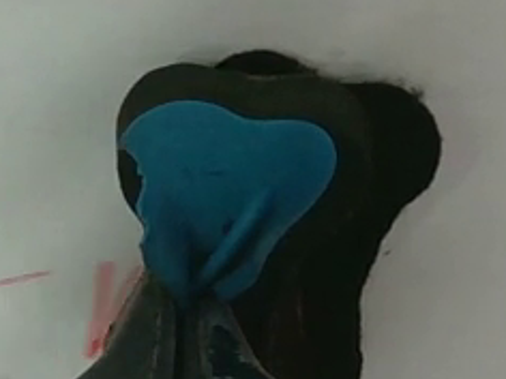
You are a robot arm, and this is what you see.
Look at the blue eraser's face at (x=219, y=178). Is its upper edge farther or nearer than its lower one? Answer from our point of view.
nearer
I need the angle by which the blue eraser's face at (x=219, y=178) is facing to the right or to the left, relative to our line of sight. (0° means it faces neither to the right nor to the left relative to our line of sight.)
left by 2 degrees
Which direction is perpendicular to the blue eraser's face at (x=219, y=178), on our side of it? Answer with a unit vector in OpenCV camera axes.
x=0.00, y=0.37, z=-0.93
